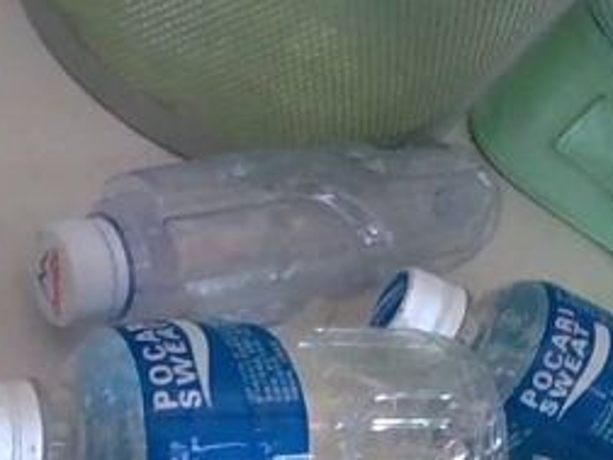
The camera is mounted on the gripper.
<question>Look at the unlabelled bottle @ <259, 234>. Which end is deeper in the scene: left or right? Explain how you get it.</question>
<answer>Ends: right <500, 195>; left <30, 270>
Axis, left to right (right, down, forward): x=0.78, y=-0.12, z=0.61
Result: The right end.</answer>
